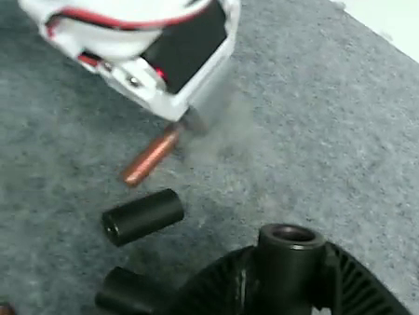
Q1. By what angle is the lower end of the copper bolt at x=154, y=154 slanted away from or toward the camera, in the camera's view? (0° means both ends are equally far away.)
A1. toward the camera by 19°

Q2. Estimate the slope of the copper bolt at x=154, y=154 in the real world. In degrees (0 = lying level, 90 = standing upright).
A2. 18°

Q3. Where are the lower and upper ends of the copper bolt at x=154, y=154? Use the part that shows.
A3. x=127, y=184 and x=180, y=126

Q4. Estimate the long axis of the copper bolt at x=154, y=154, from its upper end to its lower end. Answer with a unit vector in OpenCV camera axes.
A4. (-0.57, 0.72, -0.39)

